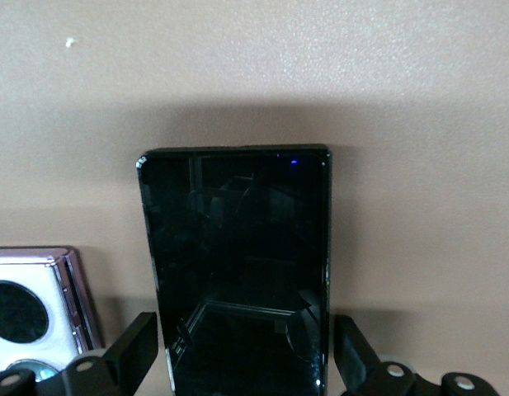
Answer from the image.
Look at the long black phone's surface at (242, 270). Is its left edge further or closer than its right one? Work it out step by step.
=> Normal (right, down, forward): x=-0.15, y=0.29, z=-0.95
Result: further
